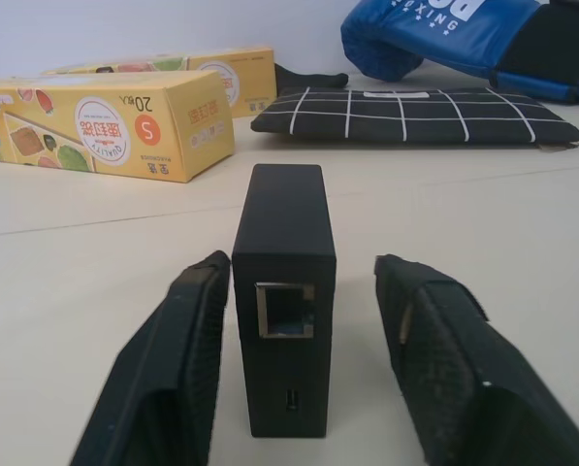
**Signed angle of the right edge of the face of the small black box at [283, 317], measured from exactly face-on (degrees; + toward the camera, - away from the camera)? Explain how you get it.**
Normal (right, down, forward): [-0.04, 0.43, -0.90]
Result: 4

